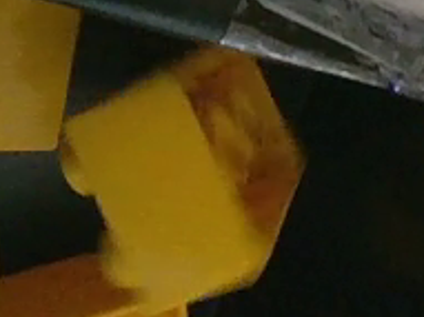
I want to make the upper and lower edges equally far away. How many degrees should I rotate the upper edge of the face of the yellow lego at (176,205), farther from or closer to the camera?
Turn it 25 deg farther from the camera.

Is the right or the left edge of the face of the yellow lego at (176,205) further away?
Right.

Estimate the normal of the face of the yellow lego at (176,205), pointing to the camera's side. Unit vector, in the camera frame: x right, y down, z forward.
(0.19, 0.37, -0.91)

